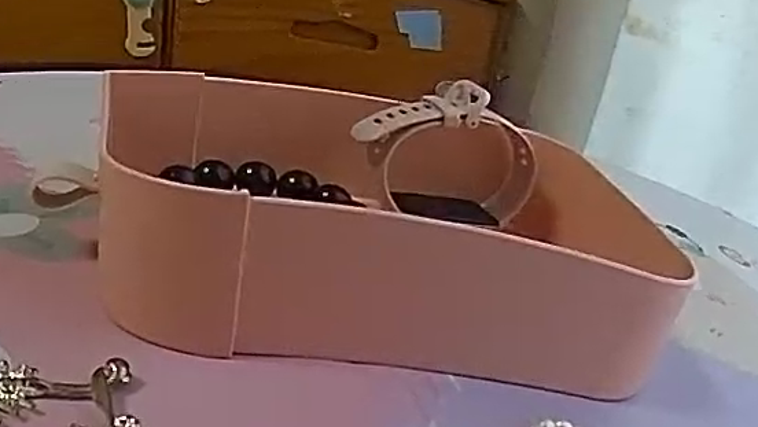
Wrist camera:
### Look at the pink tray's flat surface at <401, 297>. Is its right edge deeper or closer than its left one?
Deeper.

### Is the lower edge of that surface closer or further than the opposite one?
Further.

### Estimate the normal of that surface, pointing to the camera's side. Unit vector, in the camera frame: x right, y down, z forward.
(0.22, 0.41, -0.89)

